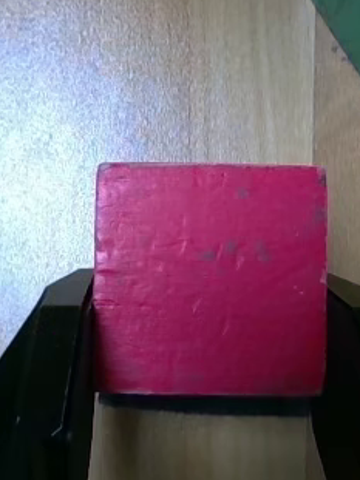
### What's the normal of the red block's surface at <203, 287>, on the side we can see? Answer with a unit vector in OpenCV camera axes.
x=0.01, y=-0.08, z=-1.00

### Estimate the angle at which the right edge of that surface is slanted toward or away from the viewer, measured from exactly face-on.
Away by 2 degrees

